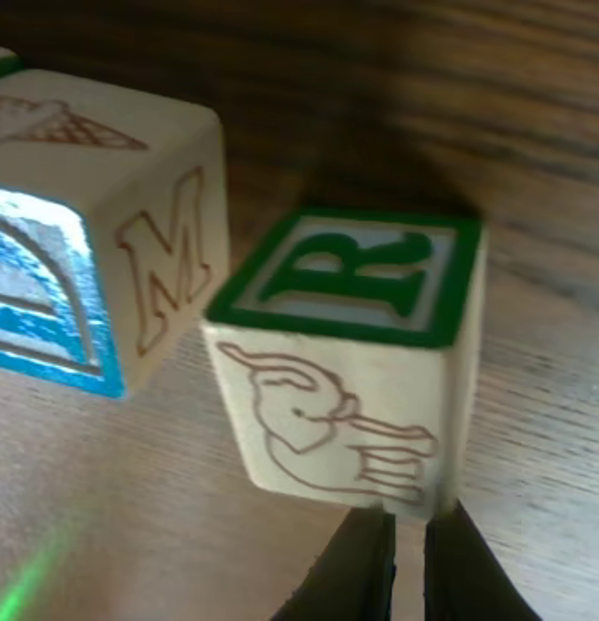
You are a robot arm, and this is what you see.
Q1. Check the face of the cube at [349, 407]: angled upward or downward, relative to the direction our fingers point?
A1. down

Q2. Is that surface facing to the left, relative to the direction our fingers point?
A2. yep

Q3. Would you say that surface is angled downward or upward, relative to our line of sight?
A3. down

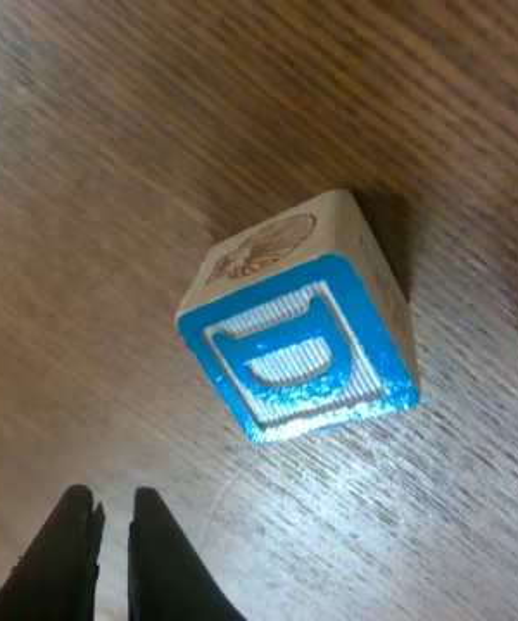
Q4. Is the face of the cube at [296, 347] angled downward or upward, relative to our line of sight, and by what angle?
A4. 29° down

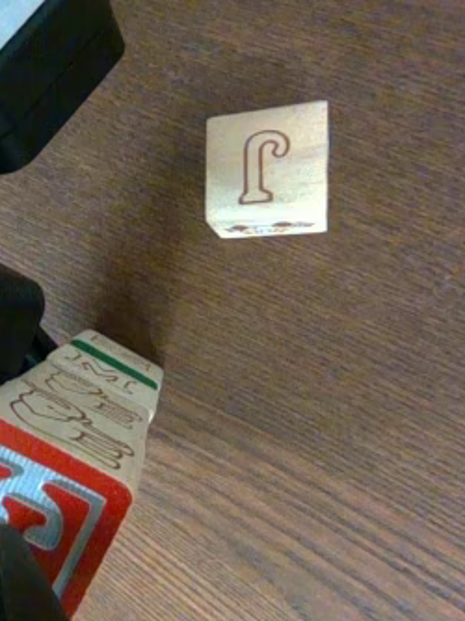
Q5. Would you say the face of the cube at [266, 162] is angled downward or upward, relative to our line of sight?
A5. up

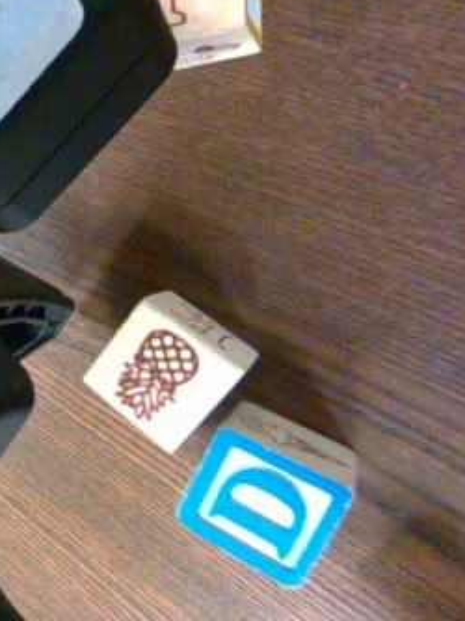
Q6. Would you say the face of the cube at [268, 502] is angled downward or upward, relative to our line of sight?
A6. down

